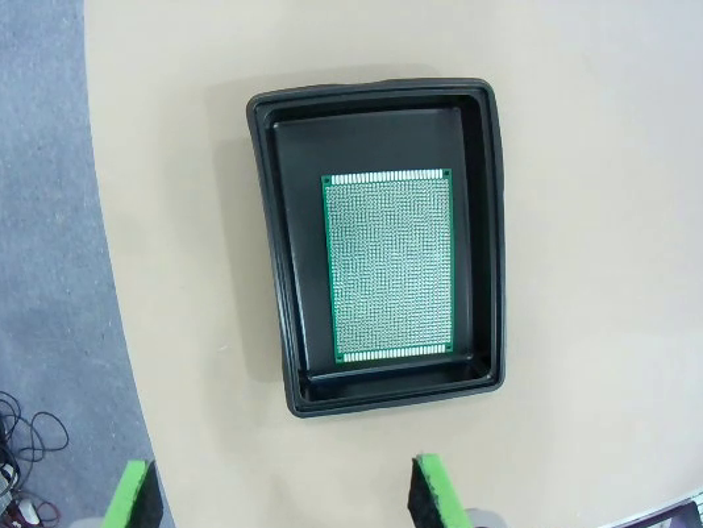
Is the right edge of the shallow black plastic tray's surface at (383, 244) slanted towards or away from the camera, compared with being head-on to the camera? away
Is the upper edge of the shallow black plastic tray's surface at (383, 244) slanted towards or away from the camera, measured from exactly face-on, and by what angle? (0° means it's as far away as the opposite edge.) towards by 10 deg
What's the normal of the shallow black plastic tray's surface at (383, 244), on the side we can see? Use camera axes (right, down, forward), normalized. x=0.11, y=0.21, z=-0.97
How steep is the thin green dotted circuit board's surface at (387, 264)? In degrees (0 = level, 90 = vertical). 0 deg
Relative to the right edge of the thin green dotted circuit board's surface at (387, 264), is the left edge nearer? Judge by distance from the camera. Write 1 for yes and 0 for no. 1
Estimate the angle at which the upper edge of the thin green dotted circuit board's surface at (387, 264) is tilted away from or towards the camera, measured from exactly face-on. towards by 12 deg
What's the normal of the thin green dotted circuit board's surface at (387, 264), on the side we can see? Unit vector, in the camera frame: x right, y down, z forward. x=0.11, y=0.20, z=-0.97
